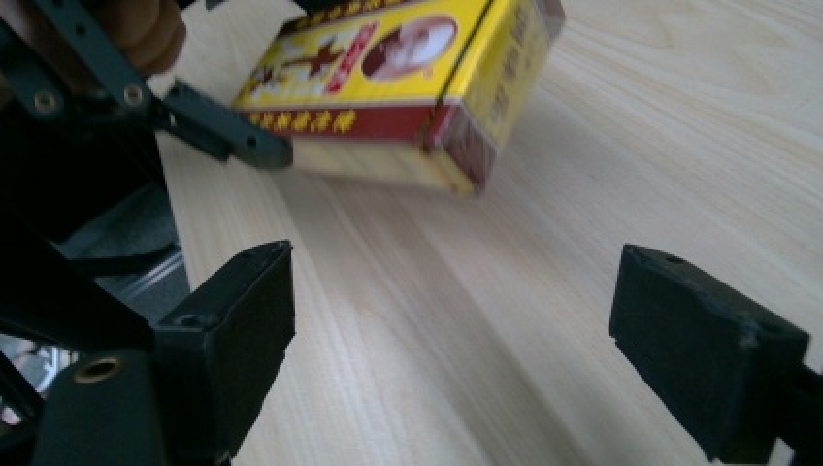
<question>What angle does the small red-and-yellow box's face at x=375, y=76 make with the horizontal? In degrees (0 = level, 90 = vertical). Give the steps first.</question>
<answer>Normal (right, down, forward): (-0.56, -0.43, -0.71)
Up: (-0.35, -0.47, -0.81)
Result: 14 deg.</answer>
